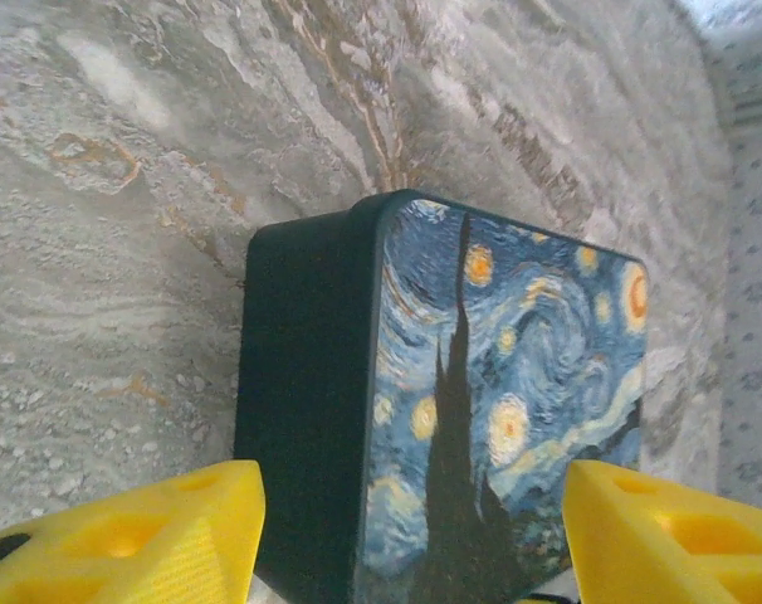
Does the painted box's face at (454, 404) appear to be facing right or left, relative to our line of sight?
right
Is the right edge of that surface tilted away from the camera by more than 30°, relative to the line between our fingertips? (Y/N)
Y
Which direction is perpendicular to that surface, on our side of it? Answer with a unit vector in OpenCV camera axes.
[0.65, 0.03, -0.76]
